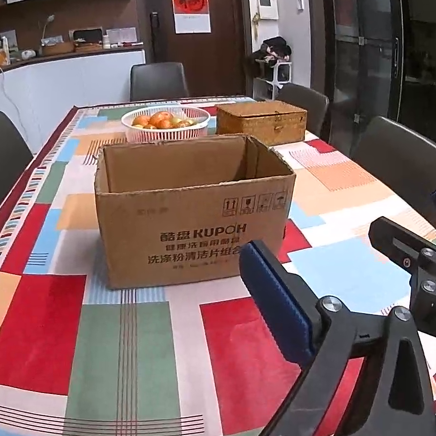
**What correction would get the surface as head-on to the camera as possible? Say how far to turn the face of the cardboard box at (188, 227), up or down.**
Turn it up by 38°

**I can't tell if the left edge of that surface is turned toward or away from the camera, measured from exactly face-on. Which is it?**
Toward the camera

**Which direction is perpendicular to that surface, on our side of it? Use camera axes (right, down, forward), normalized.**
(0.27, 0.58, -0.77)

